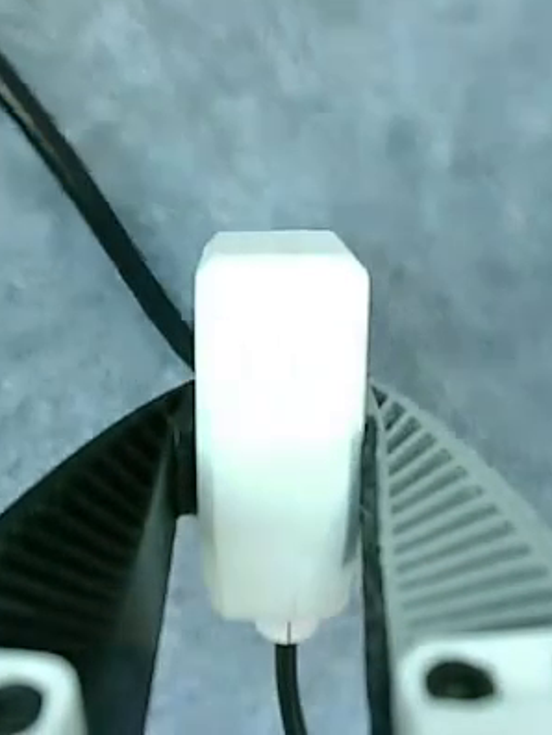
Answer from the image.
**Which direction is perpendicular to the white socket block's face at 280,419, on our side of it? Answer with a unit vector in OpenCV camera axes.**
[-0.03, 0.37, -0.93]

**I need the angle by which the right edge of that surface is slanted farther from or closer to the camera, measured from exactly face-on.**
Closer by 1 degree.

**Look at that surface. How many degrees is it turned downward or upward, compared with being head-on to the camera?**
Down by 26 degrees.

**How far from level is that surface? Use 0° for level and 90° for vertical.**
8 degrees.

